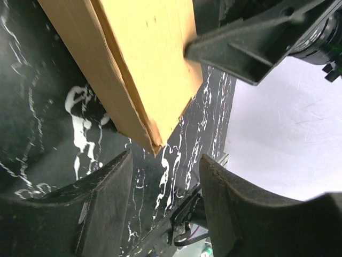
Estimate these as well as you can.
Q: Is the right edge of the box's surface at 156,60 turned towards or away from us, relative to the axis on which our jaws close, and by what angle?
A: Away by 59 deg.
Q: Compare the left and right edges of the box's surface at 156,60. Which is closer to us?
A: Left.
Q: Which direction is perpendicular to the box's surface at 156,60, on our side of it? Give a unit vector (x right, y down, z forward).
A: x=0.86, y=0.22, z=-0.46
